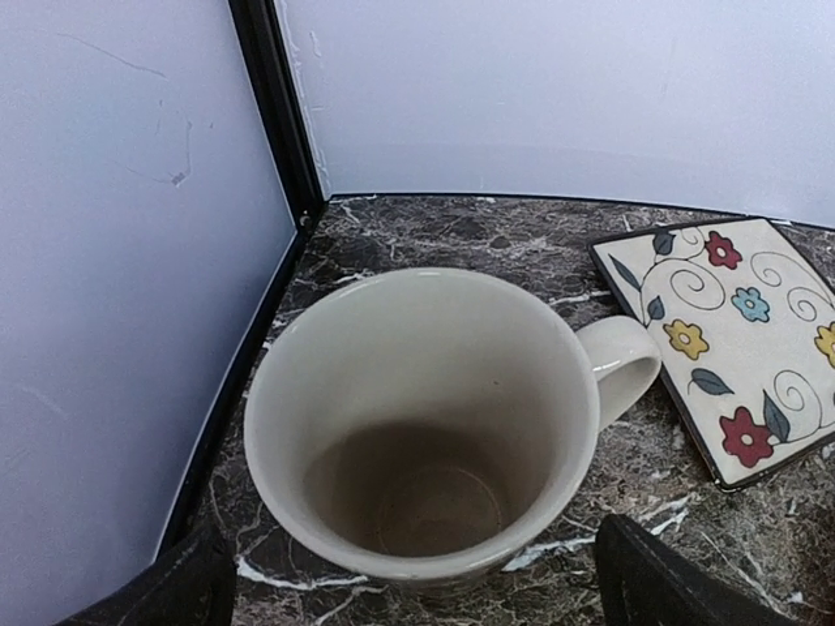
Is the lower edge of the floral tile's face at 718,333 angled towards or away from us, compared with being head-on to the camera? towards
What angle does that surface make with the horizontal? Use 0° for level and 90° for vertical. 1 deg
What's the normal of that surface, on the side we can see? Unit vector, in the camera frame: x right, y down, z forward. [-0.08, -0.67, -0.74]
